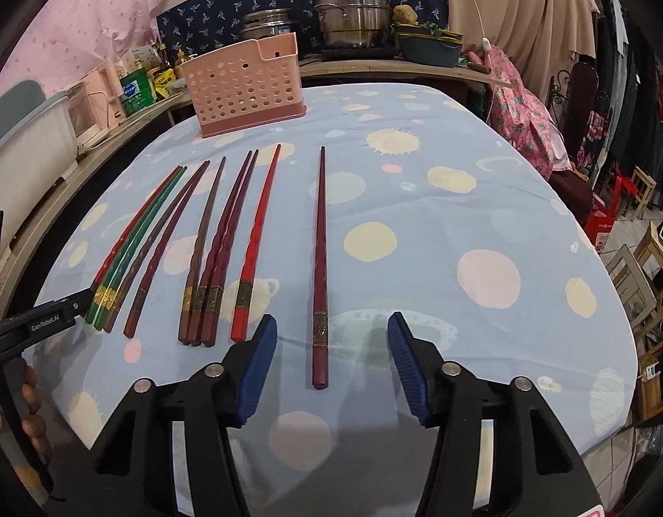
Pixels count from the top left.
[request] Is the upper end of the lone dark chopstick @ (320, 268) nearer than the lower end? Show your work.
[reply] Ends: upper (322, 146); lower (321, 389)
Axis, lower to upper (right, down, forward): (-0.02, -0.76, 0.65)
Result: nope
